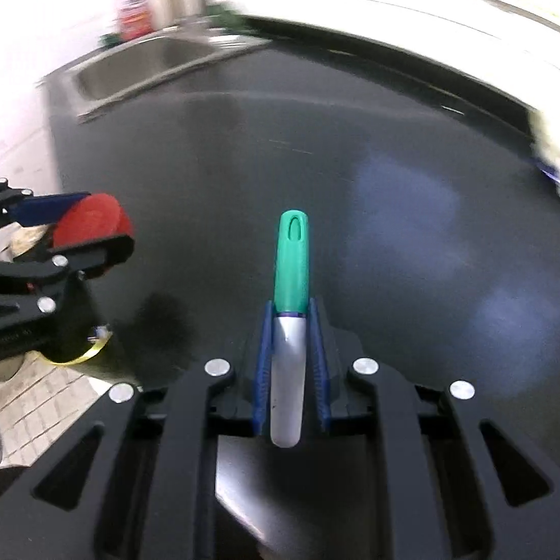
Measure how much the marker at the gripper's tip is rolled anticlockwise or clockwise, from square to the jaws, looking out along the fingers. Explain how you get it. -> Ends: upper (294, 210); lower (285, 447)
Axis, lower to upper (right, down, forward): (0.05, -0.96, 0.29)
Fingers: (0.03, -0.40, 0.92)
Result: 3 degrees clockwise.
